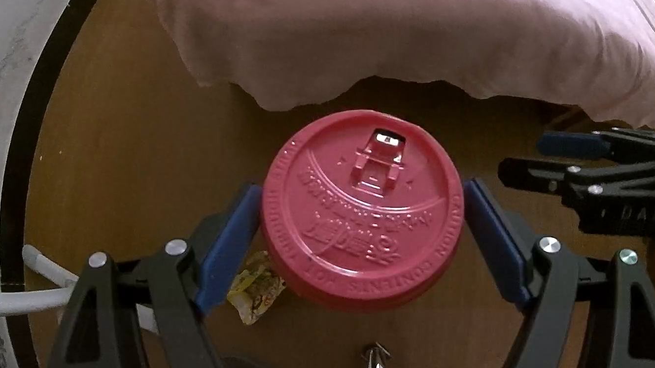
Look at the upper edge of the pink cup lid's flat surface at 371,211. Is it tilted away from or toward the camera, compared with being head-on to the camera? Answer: Away.
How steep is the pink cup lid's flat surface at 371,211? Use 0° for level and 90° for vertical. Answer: 17 degrees.
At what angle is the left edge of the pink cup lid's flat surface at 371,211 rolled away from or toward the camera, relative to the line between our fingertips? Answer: 5 degrees toward.
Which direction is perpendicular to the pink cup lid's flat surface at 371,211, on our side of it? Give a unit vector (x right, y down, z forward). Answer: [0.00, -0.43, -0.90]
